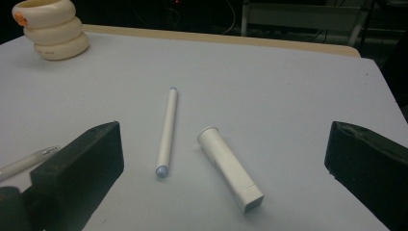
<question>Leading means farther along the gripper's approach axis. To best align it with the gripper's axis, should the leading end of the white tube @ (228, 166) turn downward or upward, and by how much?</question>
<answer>Turn it downward by 24°.</answer>
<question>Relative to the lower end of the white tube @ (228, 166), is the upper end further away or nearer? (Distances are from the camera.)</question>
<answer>Further away.</answer>
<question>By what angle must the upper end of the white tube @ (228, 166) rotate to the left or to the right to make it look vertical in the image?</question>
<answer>Turn it to the right by 34°.</answer>
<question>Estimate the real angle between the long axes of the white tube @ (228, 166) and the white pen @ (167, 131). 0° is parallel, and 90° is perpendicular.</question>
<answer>25°.</answer>
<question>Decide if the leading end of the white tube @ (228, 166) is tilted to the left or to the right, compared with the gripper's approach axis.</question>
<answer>To the left.</answer>
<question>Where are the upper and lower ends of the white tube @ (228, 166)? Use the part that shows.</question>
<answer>(203, 129) and (255, 207)</answer>
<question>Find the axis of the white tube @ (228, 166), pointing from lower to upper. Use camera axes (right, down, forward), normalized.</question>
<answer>(-0.43, -0.60, 0.68)</answer>
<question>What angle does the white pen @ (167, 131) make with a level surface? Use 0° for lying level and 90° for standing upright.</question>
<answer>1°.</answer>
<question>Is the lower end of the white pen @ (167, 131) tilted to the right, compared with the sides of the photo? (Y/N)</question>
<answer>N</answer>
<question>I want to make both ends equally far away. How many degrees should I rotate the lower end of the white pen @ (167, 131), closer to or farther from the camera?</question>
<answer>Turn it farther from the camera by 46°.</answer>
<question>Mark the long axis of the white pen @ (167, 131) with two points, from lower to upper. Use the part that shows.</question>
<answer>(160, 177) and (174, 87)</answer>
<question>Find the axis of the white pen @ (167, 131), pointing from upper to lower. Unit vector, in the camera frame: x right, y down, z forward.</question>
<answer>(0.01, 0.67, -0.74)</answer>
